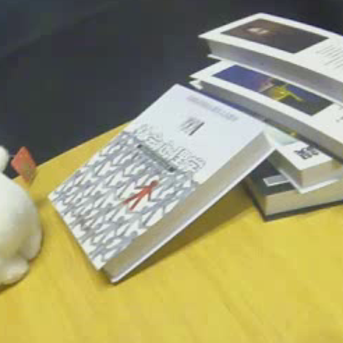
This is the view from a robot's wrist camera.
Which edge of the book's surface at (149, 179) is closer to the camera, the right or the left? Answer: the right edge
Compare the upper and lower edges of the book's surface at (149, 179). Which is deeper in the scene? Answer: the upper edge
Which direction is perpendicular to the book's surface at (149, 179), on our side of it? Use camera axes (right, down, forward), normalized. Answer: (-0.47, -0.62, -0.63)
